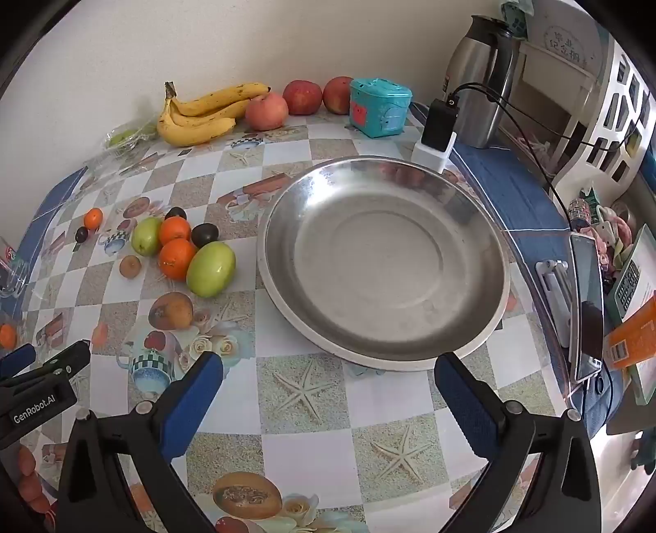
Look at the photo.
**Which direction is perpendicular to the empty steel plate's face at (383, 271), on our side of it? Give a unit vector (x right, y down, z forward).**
(0.01, -0.53, -0.85)

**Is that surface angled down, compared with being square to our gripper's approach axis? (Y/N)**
N

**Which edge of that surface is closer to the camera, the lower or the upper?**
Lower

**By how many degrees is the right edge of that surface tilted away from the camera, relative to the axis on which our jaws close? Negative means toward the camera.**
0

